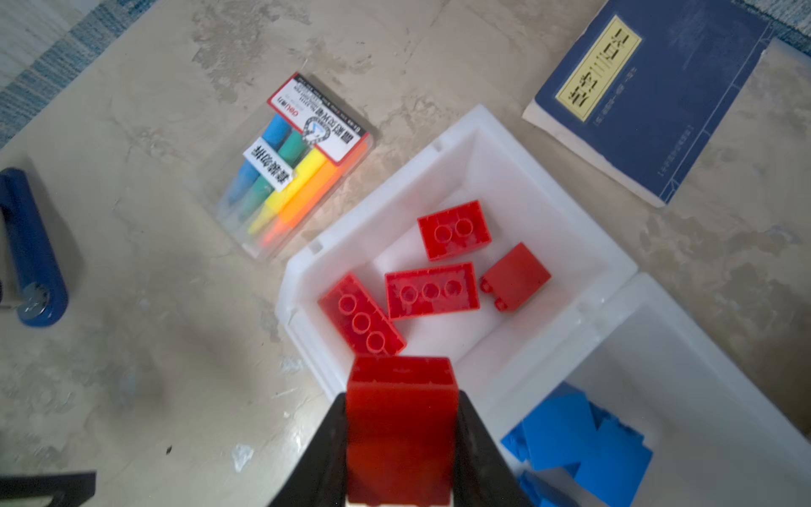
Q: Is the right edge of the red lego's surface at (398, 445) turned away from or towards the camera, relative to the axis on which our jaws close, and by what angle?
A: 2 degrees towards
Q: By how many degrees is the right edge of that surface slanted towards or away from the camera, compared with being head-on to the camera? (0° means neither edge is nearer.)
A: 2 degrees towards
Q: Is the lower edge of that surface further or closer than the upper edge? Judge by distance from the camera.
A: further
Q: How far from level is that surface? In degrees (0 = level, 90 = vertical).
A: 18 degrees
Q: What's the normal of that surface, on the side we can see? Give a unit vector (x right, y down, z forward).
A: [-0.01, 0.12, -0.99]
